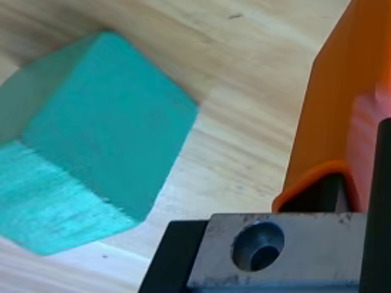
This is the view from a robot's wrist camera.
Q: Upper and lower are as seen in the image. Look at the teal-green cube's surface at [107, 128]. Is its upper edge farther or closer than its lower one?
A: farther
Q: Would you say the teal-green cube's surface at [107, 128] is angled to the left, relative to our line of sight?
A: no
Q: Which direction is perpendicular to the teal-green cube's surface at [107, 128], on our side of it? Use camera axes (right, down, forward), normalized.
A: [0.65, -0.22, -0.73]
